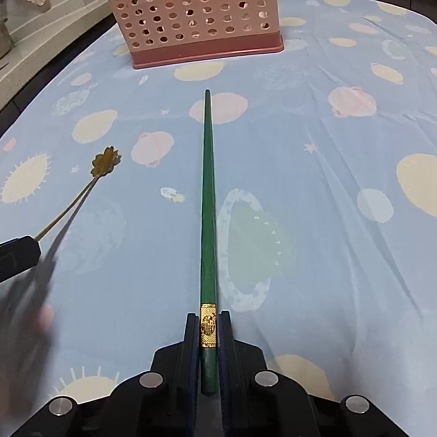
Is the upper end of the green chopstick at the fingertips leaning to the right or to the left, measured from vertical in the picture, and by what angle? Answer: 0 degrees
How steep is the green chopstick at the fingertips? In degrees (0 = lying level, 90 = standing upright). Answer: 4 degrees
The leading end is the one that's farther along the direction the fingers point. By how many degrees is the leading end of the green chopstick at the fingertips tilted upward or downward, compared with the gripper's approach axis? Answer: Up by 42 degrees
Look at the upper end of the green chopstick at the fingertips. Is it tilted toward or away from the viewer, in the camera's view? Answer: Away
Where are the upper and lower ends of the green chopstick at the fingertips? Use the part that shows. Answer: (208, 90) and (208, 395)
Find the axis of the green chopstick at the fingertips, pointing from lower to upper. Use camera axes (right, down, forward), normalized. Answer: x=-0.02, y=-0.77, z=0.63
